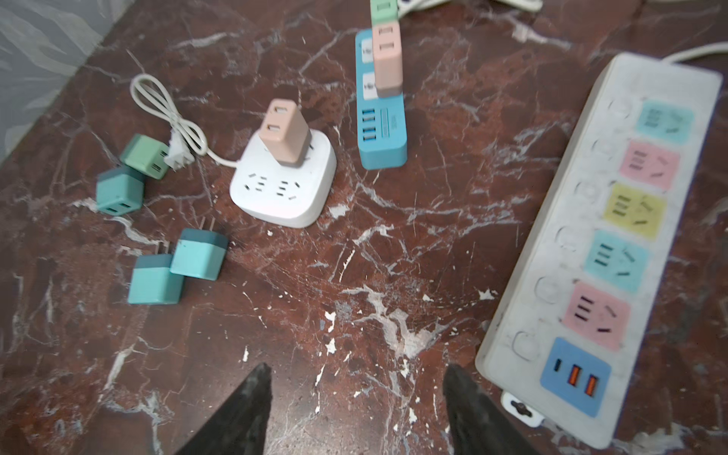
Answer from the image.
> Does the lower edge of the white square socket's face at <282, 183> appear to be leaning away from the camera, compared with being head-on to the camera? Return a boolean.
False
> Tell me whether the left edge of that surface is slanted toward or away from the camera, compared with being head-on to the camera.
Away.
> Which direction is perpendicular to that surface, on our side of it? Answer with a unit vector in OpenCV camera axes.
[-0.14, -0.34, -0.93]
